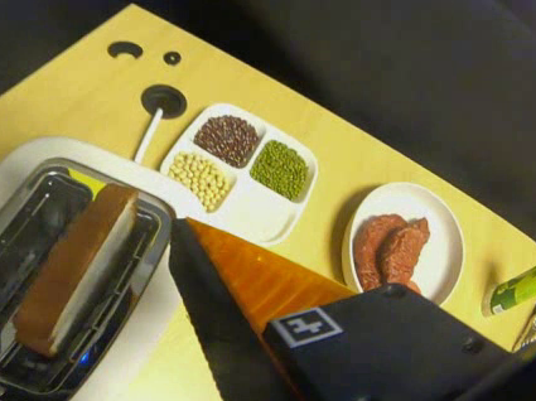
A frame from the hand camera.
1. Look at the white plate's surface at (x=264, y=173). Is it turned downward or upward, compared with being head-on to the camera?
Up
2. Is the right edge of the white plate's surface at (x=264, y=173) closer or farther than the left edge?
Farther
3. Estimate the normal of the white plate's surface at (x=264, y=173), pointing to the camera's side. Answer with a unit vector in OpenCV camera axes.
x=0.44, y=-0.43, z=-0.79
